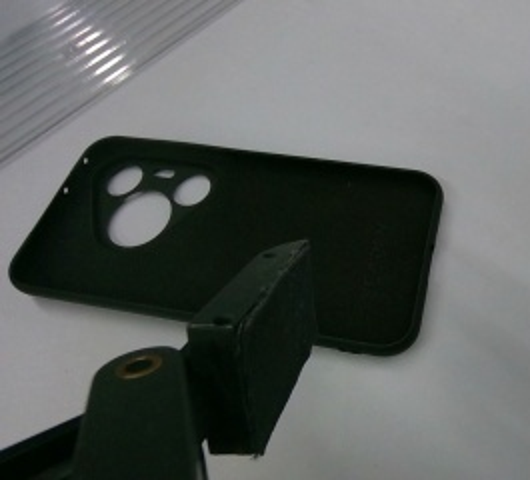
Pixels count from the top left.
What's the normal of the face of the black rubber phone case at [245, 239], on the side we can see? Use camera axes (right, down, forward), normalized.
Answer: [-0.35, -0.47, -0.81]
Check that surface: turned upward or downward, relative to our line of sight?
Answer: upward
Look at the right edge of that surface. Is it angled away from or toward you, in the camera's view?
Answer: toward me
